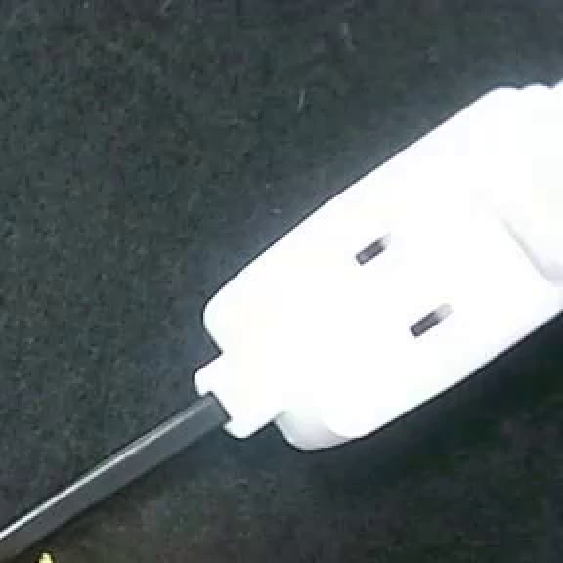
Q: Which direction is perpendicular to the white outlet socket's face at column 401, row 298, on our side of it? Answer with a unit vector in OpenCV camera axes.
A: (0.20, -0.18, -0.96)
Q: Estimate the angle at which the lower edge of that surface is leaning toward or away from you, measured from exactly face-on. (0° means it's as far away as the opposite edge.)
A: 10 degrees toward
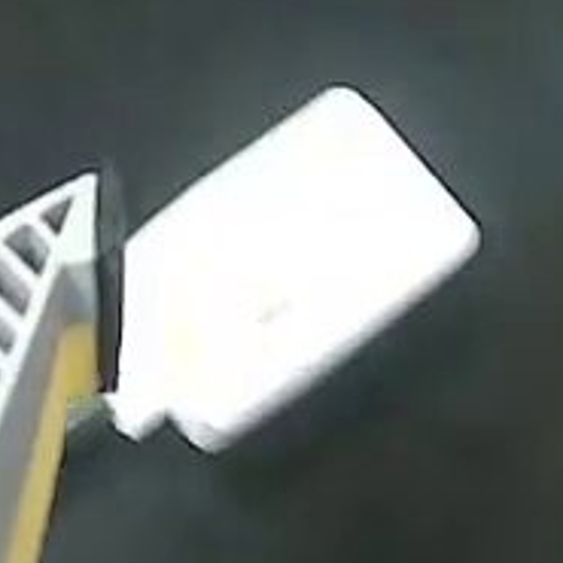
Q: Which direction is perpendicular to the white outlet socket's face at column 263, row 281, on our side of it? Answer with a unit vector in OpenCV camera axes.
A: (0.10, -0.26, -0.96)
